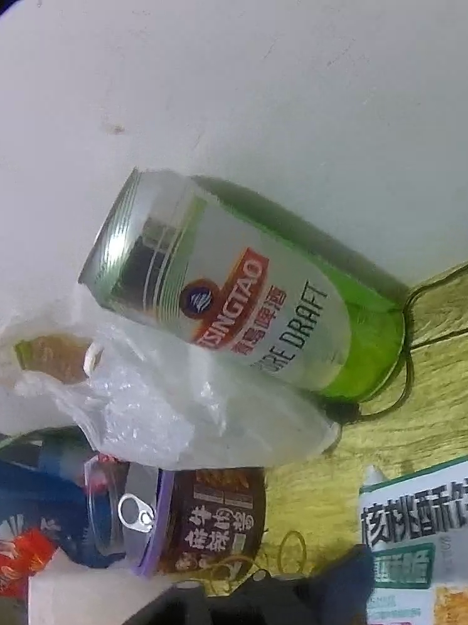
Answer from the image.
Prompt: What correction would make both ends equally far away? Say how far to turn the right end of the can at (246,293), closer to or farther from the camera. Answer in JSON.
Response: {"turn": "closer", "degrees": 20}

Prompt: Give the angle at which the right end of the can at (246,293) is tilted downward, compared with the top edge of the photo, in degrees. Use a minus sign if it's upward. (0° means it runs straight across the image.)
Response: 27

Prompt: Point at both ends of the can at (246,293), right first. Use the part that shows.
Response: (393,369) and (103,221)

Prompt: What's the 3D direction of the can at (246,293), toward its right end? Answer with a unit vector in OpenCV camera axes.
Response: (0.86, 0.42, 0.29)

